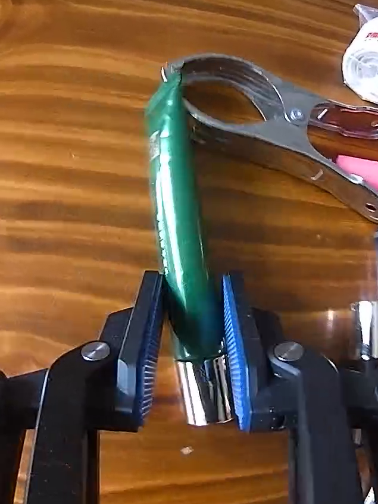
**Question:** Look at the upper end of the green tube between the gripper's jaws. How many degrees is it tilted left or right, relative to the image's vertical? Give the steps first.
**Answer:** Ends: upper 156,77; lower 204,360
Result: 10 deg left

